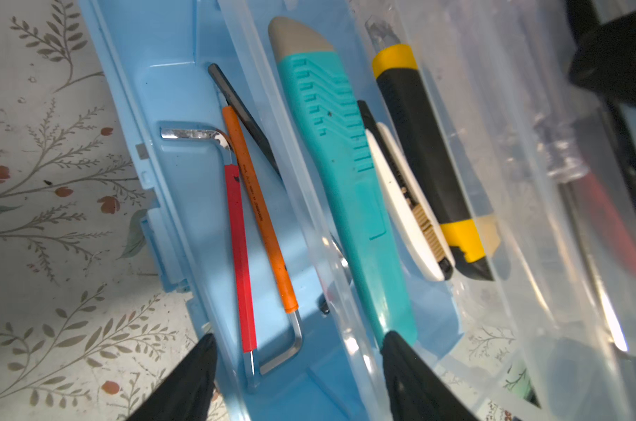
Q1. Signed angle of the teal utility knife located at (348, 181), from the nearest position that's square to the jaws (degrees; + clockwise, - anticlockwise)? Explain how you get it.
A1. Ends: upper (293, 7); lower (401, 346)
Axis, lower to upper (right, down, forward): (-0.32, -0.94, -0.04)
Fingers: (-0.08, -0.45, 0.89)
Result: -21

